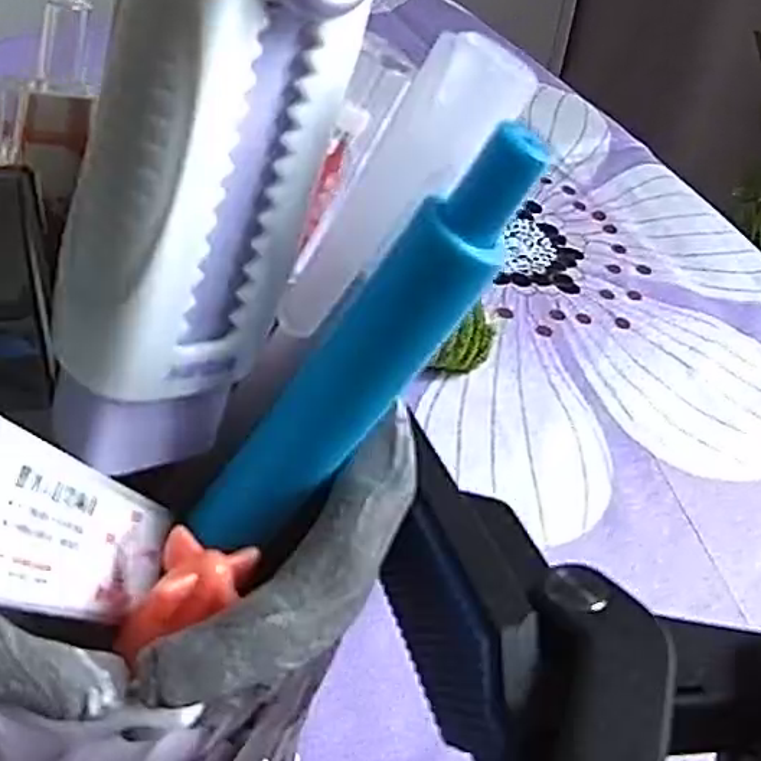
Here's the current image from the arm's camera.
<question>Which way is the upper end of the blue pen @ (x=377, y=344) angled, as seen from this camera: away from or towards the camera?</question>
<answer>towards</answer>
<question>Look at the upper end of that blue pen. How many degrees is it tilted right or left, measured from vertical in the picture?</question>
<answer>37° right</answer>
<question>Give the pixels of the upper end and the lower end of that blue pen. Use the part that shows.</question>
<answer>(x=527, y=128) and (x=211, y=550)</answer>
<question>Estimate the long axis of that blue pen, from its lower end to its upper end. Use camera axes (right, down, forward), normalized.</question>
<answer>[0.54, -0.68, -0.50]</answer>
